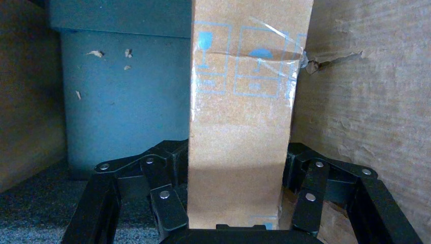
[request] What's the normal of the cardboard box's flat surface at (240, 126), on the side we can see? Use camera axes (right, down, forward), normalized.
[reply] x=0.05, y=0.17, z=-0.98
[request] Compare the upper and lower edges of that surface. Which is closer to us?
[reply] upper
